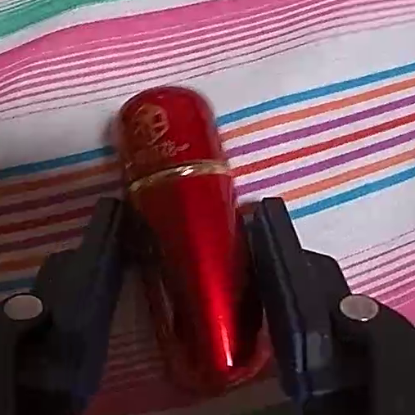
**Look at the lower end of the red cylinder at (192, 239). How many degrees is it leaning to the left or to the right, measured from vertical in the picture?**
right by 11 degrees

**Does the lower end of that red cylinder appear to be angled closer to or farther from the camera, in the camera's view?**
closer

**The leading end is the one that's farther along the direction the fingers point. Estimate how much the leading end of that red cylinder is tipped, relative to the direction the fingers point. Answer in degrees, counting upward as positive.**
44

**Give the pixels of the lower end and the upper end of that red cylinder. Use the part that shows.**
(223, 390) and (163, 86)

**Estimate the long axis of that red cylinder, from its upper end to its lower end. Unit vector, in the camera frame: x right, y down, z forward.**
[0.20, 0.94, -0.26]

